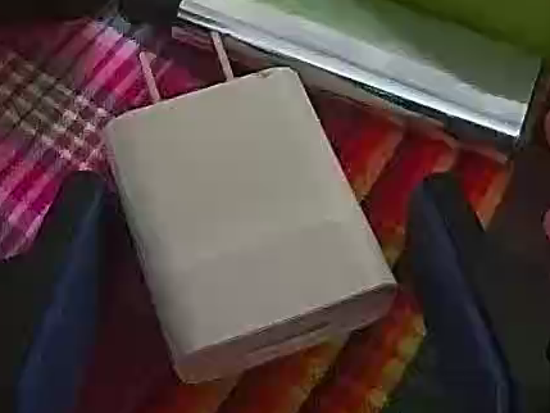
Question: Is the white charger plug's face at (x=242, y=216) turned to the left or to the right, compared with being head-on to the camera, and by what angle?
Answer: Left by 3 deg

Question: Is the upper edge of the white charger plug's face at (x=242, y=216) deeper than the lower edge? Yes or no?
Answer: Yes

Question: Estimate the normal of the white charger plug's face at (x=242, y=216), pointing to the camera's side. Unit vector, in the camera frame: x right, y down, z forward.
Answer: [-0.01, -0.41, -0.91]

